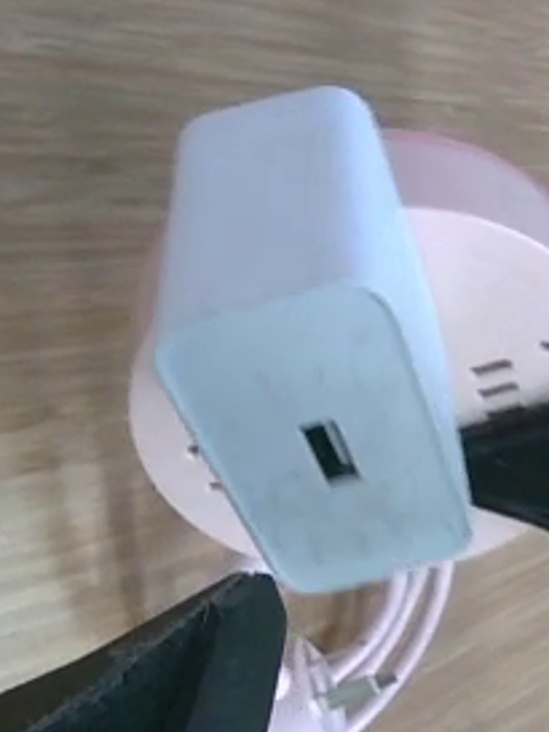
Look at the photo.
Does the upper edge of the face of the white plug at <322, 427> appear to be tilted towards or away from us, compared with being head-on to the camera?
towards
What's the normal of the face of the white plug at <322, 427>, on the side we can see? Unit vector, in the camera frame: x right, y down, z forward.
x=-0.02, y=0.58, z=-0.82
